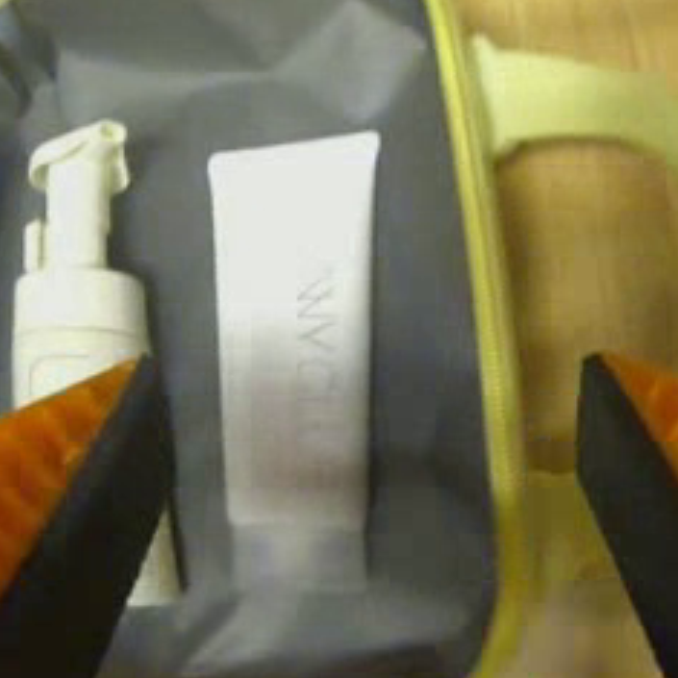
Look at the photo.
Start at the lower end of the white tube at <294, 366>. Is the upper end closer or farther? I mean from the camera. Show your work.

Ends: upper <292, 134>; lower <301, 595>
Axis, lower to upper (right, down, forward): (-0.03, -0.98, 0.19)
Result: Farther.

